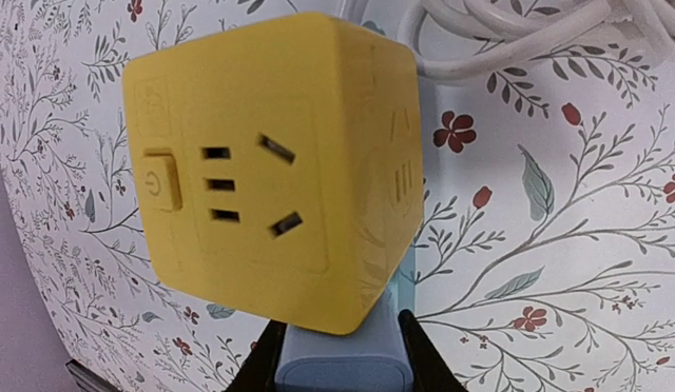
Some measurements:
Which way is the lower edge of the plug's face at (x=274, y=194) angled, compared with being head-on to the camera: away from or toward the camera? Away from the camera
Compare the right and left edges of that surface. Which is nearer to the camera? The right edge
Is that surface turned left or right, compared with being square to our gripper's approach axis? Left
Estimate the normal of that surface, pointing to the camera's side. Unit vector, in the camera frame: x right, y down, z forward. x=-0.38, y=0.28, z=-0.88
